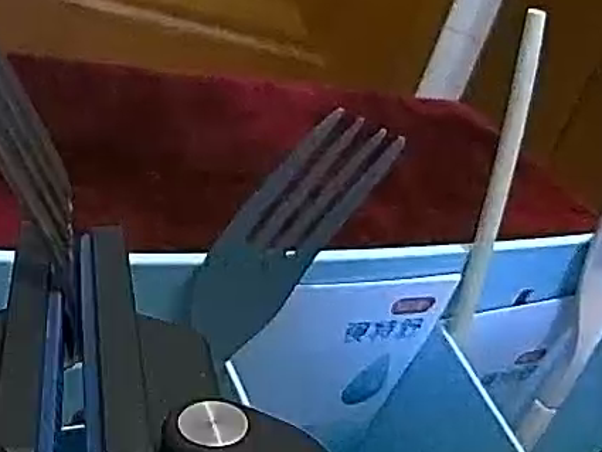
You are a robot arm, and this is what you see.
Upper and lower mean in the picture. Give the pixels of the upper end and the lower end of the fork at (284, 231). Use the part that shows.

(369, 113) and (194, 346)

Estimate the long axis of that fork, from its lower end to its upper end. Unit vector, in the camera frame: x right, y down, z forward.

x=0.56, y=-0.74, z=-0.37

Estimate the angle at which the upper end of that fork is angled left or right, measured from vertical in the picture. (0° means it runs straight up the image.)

37 deg right

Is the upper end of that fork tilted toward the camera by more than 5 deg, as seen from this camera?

yes

